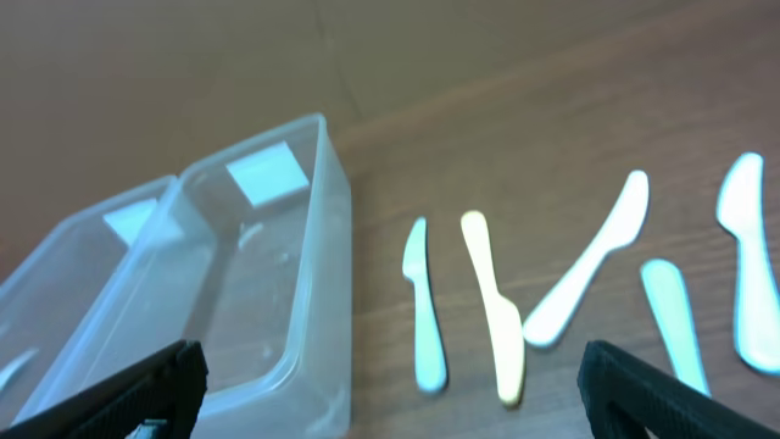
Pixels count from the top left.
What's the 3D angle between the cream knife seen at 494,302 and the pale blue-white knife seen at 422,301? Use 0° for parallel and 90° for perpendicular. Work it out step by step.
Ends: lower 523,403; upper 468,211
Axis, upper to lower (right, down, forward): x=0.03, y=0.64, z=-0.77
Other ends: upper 410,218; lower 434,392
Other axis, lower to upper: x=-0.05, y=-0.64, z=0.77
Result: 1°
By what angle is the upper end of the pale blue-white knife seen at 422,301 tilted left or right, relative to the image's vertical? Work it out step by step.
Ends: upper 410,218; lower 434,392
Result: 8° left
